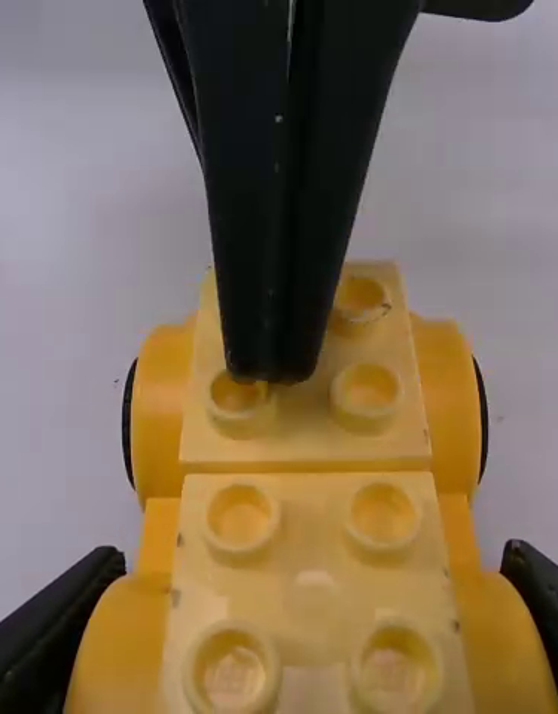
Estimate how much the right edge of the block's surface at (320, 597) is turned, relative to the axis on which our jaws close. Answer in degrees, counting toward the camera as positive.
-1
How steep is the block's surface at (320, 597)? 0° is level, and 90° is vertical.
3°
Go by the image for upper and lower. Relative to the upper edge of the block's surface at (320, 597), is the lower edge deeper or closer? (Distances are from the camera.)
closer
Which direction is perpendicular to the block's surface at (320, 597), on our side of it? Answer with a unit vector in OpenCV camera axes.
[-0.03, -0.59, -0.80]
